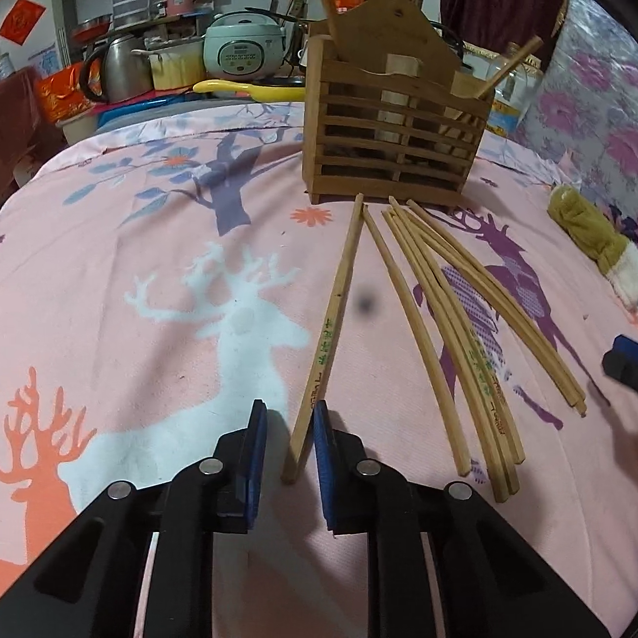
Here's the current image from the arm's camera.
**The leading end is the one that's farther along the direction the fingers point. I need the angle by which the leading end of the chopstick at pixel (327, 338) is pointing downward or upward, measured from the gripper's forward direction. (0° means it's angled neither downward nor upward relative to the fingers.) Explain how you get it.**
Ends: upper (362, 193); lower (285, 482)
Axis, lower to upper (right, down, forward): (0.23, -0.76, 0.61)
Fingers: (-0.10, -0.22, 0.97)
Result: upward by 40°

